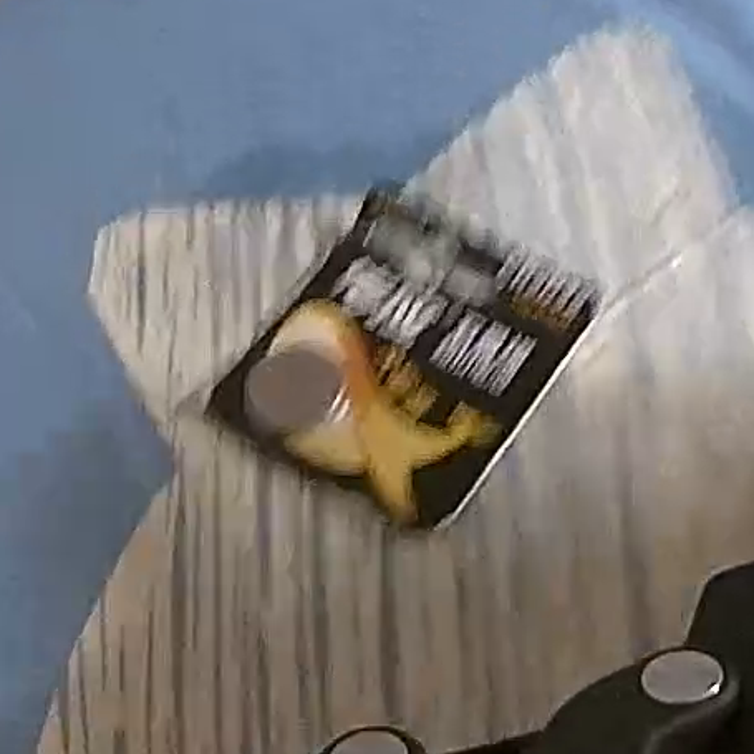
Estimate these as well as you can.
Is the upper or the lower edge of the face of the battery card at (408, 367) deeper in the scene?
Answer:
upper
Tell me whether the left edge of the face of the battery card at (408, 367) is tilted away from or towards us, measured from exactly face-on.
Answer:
away
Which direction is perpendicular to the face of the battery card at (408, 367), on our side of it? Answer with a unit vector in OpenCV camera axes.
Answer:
x=-0.20, y=-0.60, z=-0.77
